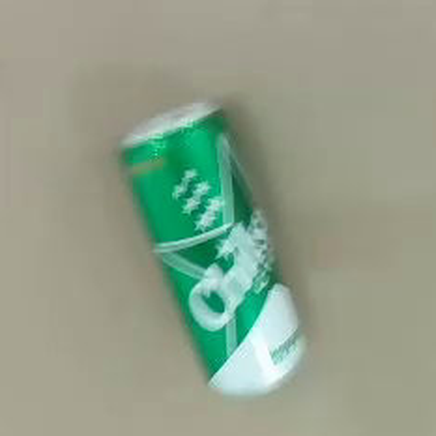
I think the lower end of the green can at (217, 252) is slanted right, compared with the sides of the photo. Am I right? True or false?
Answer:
True
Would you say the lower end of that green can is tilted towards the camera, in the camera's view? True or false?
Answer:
False
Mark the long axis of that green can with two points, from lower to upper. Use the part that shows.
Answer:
(268, 392) and (166, 113)
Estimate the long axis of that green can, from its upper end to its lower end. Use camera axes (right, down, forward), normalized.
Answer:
(0.33, 0.92, 0.19)
